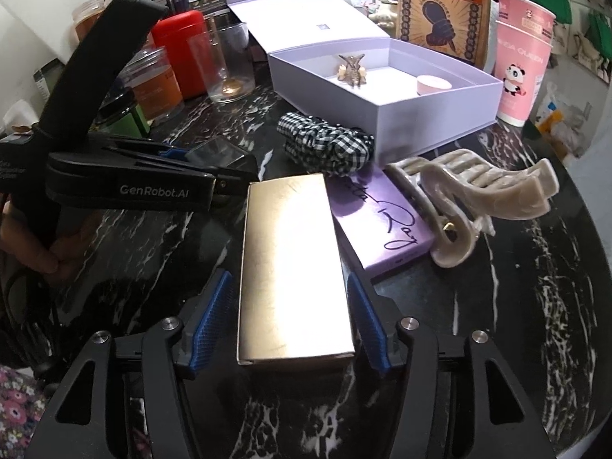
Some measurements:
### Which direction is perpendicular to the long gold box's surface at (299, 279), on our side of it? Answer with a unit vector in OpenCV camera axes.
x=-0.09, y=-0.58, z=-0.81

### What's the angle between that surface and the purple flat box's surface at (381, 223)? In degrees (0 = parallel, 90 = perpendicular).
1 degree

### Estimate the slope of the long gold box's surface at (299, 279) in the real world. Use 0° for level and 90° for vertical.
1 degree

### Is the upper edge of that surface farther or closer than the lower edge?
farther

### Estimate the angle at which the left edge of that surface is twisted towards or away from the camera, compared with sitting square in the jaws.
away from the camera by 8 degrees

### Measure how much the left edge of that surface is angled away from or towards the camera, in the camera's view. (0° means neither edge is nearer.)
away from the camera by 7 degrees

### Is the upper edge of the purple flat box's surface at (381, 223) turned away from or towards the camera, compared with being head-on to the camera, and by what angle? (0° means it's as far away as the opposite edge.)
away from the camera by 38 degrees

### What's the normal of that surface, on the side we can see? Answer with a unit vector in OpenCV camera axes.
x=-0.09, y=-0.59, z=-0.80

